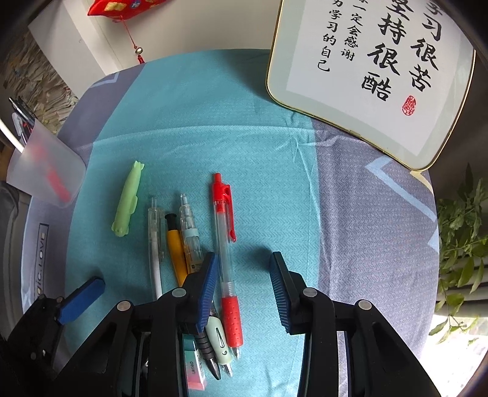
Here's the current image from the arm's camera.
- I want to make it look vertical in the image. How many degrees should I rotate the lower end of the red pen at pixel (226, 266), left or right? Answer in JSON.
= {"turn": "left", "degrees": 5}
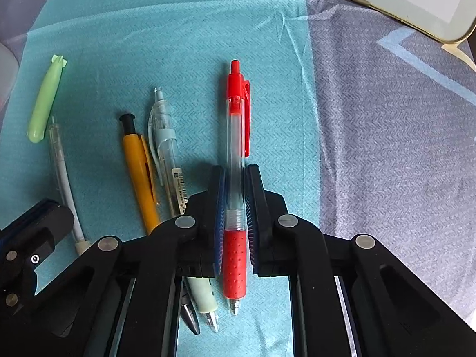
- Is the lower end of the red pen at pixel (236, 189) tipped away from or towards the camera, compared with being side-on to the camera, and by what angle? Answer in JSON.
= {"direction": "towards", "degrees": 8}
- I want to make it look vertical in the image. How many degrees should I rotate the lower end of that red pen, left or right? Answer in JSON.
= {"turn": "right", "degrees": 1}
